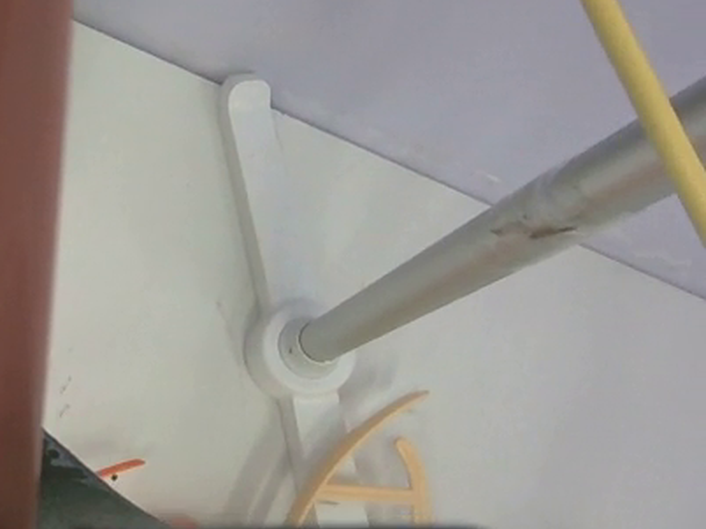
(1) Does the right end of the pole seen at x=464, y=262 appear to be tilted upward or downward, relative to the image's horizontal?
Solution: Up.
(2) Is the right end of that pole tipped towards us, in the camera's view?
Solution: Yep.
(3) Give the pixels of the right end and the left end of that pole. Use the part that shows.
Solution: x=667, y=154 and x=303, y=349
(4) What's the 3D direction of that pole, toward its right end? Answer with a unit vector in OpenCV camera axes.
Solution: [0.37, -0.29, -0.88]
